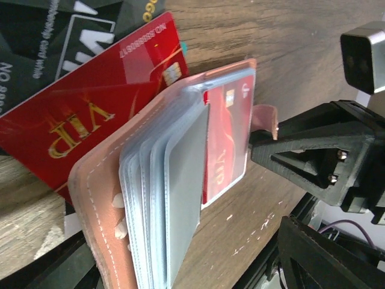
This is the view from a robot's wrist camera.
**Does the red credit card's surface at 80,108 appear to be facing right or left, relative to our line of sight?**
right

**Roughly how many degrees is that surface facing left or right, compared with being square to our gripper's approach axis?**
right by 44°

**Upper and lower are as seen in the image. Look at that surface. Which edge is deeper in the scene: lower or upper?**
lower

